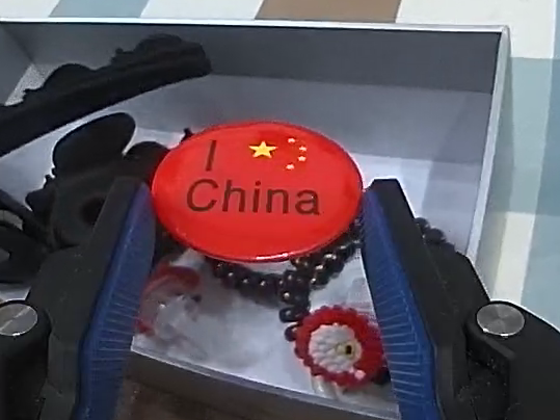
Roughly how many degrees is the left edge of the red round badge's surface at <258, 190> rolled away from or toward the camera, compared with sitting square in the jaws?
0 degrees
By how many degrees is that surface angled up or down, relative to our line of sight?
30 degrees up
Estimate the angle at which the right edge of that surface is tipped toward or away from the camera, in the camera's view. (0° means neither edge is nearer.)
0 degrees
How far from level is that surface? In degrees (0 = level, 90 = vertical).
18 degrees
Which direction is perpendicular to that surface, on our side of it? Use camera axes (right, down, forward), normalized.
(0.02, -0.48, -0.88)
